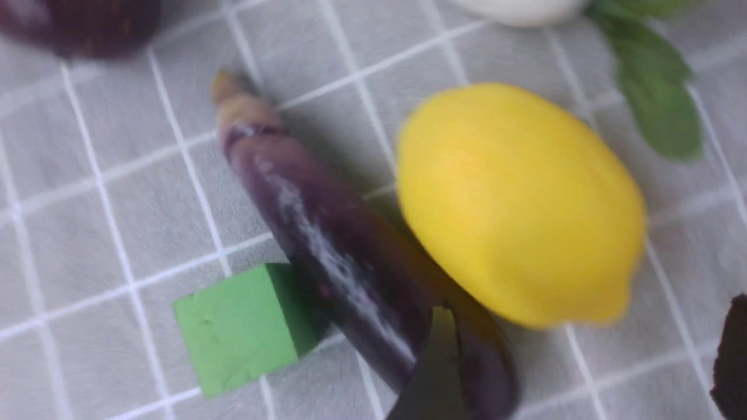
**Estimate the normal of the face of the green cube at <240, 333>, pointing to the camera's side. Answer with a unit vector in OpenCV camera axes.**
(-0.10, -0.19, -0.98)

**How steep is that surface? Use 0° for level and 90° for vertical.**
3 degrees.

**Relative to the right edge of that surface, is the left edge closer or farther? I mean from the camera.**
Farther.

